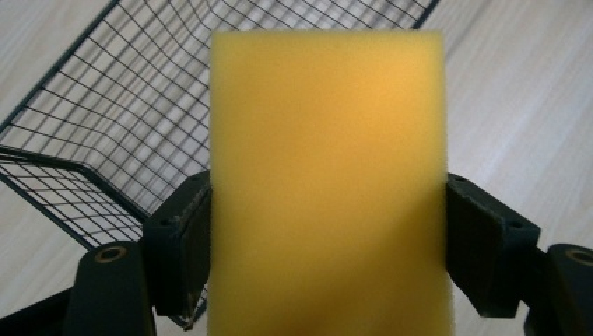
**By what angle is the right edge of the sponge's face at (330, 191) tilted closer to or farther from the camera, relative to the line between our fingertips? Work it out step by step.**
Normal (right, down, forward): x=0.00, y=0.01, z=-1.00
Line between the fingertips: x=1.00, y=0.00, z=0.00
Result: 0 deg

